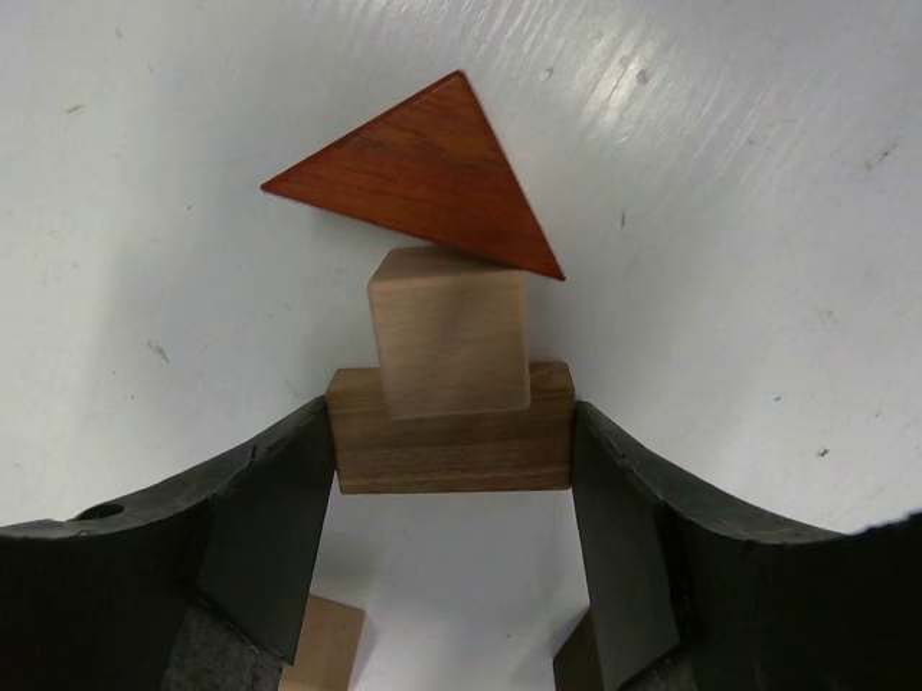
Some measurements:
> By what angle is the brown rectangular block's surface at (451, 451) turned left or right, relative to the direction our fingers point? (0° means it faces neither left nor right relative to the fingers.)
1 deg left
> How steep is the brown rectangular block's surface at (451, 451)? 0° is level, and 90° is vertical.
3 deg
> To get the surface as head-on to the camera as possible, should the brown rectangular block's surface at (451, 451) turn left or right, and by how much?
turn it 4 deg right
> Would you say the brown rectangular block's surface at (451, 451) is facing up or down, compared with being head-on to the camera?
down
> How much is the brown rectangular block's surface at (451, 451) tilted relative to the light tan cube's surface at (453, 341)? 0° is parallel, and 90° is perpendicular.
3 deg
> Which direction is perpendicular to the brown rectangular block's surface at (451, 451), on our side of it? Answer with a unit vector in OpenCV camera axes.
[-0.04, 0.34, -0.94]
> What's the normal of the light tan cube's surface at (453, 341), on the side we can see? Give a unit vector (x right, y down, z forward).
[-0.04, 0.40, -0.92]
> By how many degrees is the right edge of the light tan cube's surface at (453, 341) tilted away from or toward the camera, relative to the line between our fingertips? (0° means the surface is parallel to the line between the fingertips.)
0 deg
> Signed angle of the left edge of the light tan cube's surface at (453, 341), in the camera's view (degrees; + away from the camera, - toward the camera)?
3
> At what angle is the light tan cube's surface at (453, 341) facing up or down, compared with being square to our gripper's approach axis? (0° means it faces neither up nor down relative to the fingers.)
27 deg up
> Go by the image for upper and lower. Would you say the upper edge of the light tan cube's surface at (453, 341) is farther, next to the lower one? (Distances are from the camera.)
no
